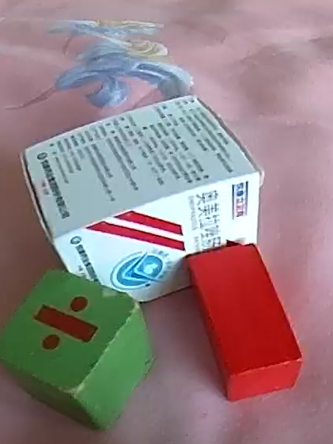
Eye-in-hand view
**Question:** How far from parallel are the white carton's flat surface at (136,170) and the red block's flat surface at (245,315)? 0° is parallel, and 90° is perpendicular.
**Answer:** 1°

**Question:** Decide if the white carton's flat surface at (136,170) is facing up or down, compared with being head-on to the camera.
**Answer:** Up

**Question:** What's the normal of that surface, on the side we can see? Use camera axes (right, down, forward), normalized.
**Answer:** [-0.11, -0.66, -0.74]

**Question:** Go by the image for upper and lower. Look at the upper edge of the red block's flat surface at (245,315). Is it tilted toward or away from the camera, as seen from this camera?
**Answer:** Away

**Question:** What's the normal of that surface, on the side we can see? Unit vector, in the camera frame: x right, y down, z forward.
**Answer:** [-0.10, -0.65, -0.75]

